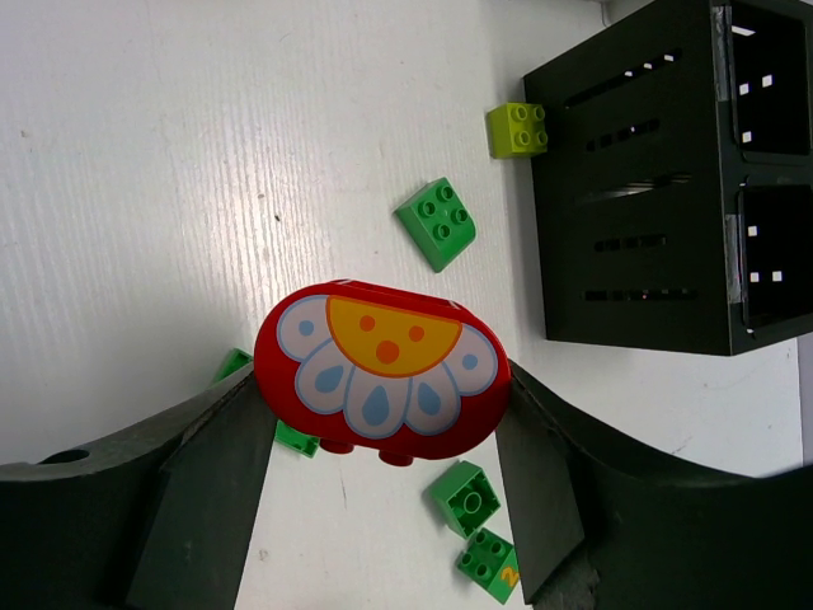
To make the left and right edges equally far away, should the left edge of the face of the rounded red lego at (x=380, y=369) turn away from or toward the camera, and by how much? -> Turn it toward the camera by 5°
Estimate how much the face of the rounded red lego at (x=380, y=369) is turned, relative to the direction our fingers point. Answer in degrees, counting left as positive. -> 2
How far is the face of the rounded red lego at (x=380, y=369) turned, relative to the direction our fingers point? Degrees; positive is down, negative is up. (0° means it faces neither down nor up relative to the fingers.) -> -44
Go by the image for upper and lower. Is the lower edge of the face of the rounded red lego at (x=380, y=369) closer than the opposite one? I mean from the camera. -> Nope
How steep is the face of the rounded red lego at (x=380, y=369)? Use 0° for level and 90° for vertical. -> 31°
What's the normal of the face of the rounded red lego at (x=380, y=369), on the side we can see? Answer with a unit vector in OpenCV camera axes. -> (-0.03, 0.10, -0.99)
